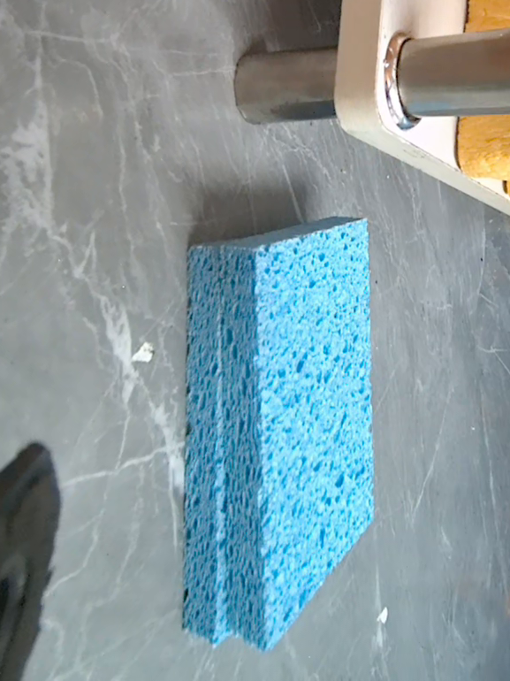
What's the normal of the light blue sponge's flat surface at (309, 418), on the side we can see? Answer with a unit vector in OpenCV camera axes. x=0.79, y=0.15, z=-0.59
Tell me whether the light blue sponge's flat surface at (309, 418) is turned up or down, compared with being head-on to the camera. Down
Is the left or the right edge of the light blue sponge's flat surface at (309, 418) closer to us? Left
